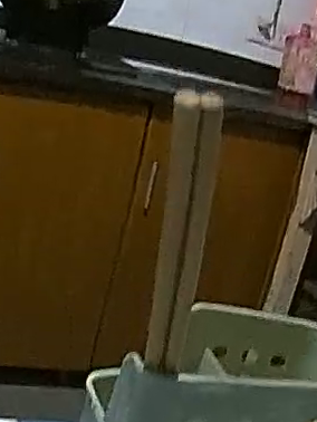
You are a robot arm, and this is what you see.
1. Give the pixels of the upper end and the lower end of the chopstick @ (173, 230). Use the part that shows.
(189, 90) and (151, 371)
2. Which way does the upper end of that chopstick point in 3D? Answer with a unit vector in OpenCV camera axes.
x=0.09, y=-0.74, z=-0.66
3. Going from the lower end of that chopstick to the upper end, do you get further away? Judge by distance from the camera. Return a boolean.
false
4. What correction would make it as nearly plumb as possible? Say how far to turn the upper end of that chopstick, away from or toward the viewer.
turn it 28 degrees away from the viewer
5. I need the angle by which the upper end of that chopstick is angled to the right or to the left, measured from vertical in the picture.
8 degrees right
